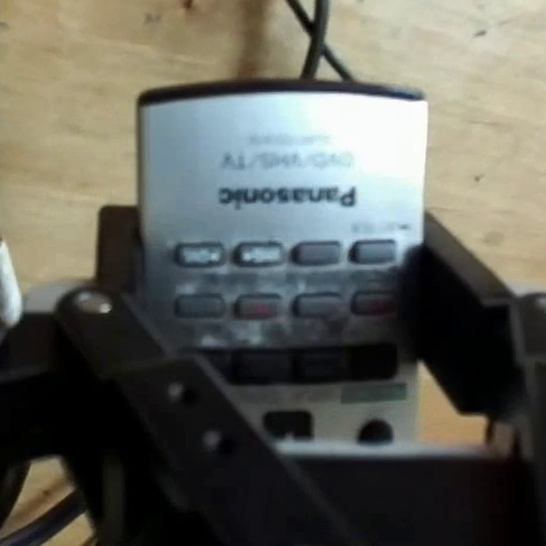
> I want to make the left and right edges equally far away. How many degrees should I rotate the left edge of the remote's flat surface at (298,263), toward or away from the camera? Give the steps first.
Normal (right, down, forward): x=0.23, y=0.15, z=-0.96
Result: turn it away from the camera by 15 deg
